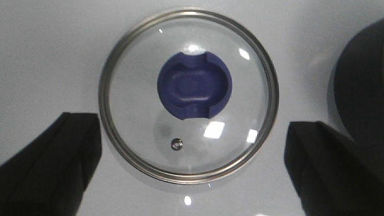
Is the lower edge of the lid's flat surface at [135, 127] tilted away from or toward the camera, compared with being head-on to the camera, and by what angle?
1° toward
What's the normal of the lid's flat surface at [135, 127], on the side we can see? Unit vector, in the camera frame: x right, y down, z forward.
x=0.06, y=-0.07, z=-1.00
